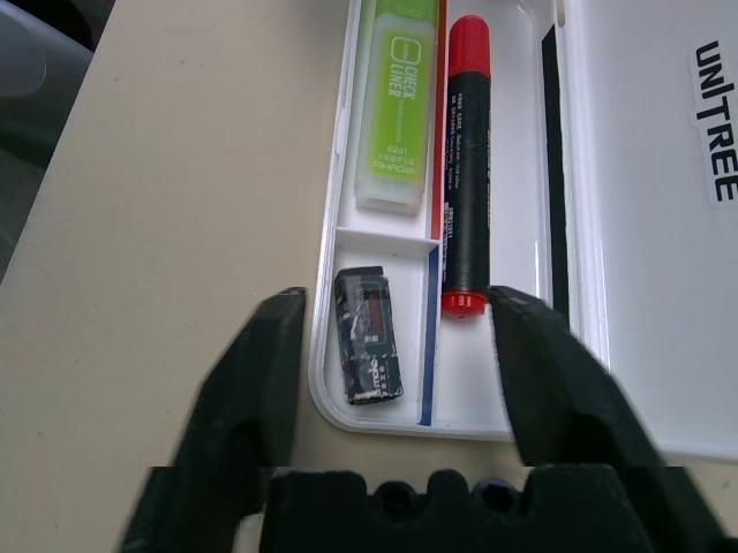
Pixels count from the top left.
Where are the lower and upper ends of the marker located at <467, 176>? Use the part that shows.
<464, 316> and <471, 16>
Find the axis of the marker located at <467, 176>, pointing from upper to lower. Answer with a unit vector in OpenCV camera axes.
x=-0.09, y=0.95, z=-0.29
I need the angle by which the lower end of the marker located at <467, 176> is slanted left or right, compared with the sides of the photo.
1° left
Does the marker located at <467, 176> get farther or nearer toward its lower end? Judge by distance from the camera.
nearer
